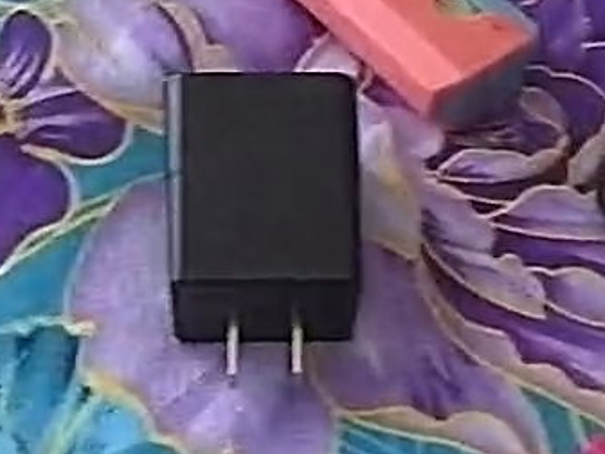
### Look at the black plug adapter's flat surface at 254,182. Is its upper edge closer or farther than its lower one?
farther

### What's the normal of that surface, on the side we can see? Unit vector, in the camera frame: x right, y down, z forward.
(0.03, -0.50, -0.86)

